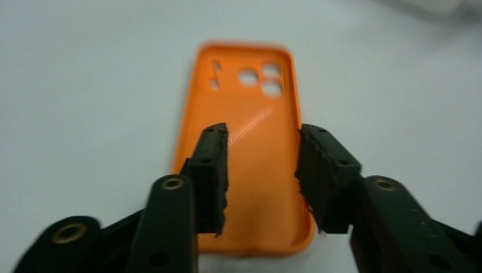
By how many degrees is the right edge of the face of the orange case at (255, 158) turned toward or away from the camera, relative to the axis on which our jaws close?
4° away

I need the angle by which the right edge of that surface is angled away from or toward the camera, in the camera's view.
8° away

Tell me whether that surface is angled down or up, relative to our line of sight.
up

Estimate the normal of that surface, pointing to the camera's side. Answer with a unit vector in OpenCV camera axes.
[0.07, -0.57, -0.82]

